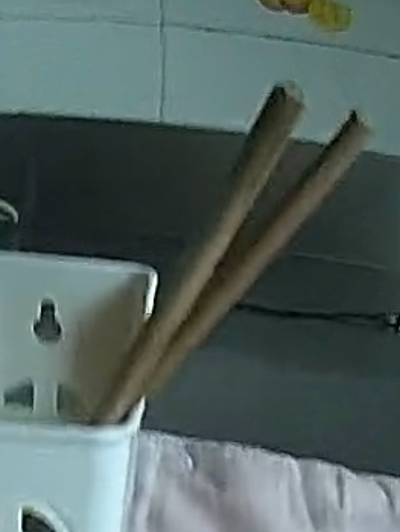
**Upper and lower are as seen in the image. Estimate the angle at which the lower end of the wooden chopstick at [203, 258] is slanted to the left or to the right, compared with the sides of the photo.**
31° left.

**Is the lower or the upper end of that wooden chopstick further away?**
Lower.

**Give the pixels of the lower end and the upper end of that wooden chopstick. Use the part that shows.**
[101, 426] and [300, 91]

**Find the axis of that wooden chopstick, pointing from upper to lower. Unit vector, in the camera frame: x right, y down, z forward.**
[-0.43, 0.69, 0.58]

